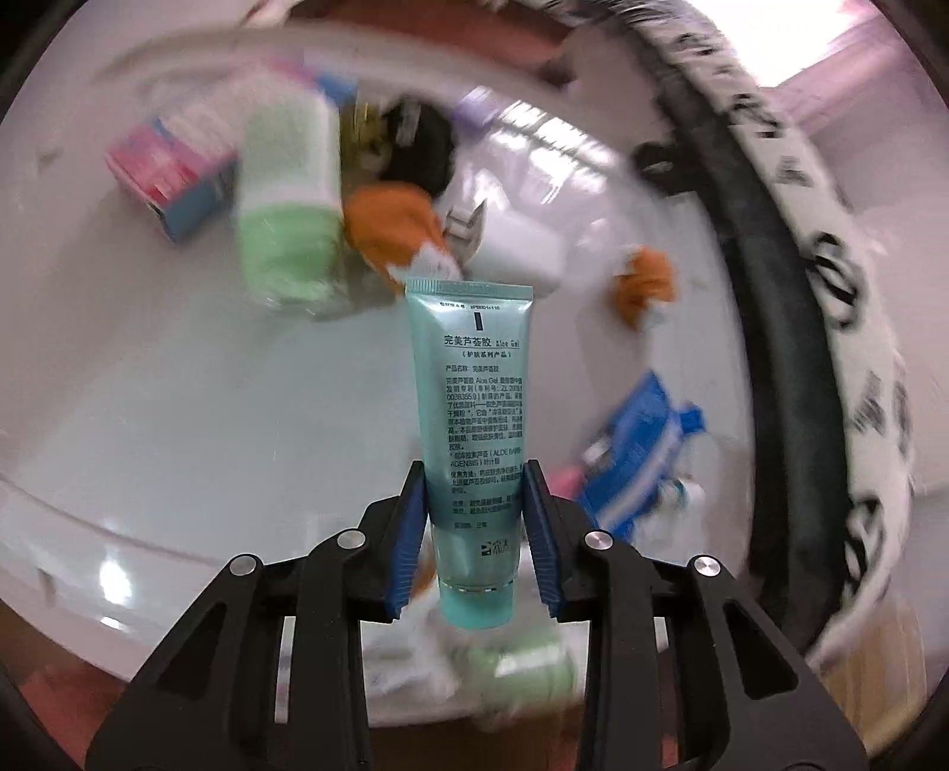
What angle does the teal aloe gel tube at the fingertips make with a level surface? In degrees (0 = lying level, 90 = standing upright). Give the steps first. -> Ends: upper [471, 276]; lower [477, 628]
Axis, lower to upper (right, down, forward): (-0.02, -0.98, -0.19)
Up: (0.40, -0.21, -0.89)
Result: 21 deg
